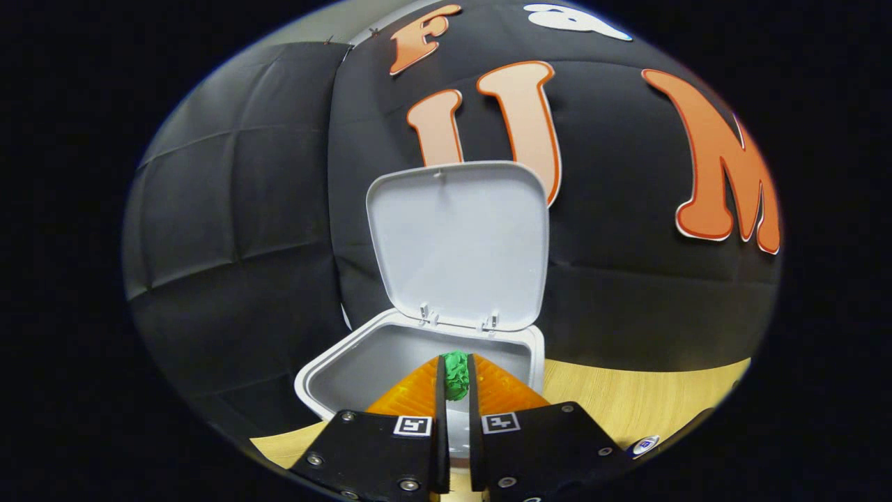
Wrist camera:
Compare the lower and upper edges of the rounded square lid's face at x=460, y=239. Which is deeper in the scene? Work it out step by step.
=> Normal (right, down, forward): [-0.40, 0.32, -0.86]
Result: the lower edge
